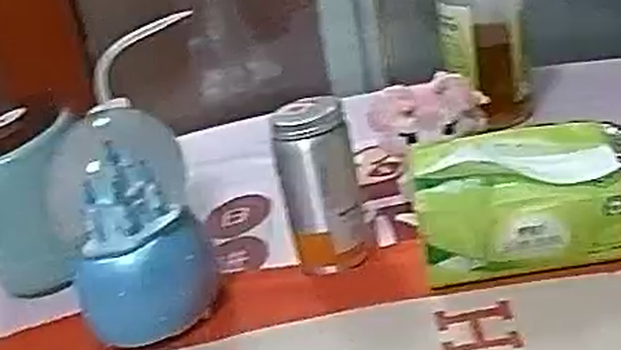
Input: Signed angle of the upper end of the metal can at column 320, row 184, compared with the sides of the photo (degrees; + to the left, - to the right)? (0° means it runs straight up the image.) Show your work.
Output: Ends: upper column 304, row 98; lower column 337, row 270
Result: 11
